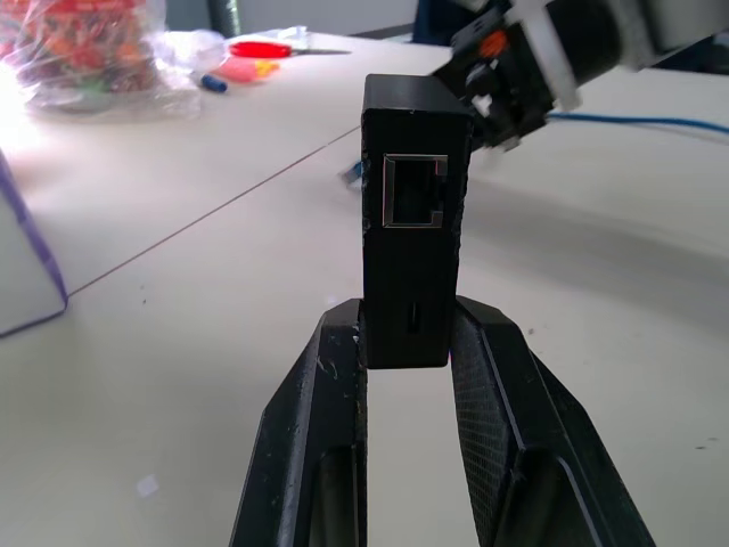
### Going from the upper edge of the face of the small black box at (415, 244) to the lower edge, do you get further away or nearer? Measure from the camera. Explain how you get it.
Normal (right, down, forward): x=0.02, y=0.31, z=-0.95
Result: further away

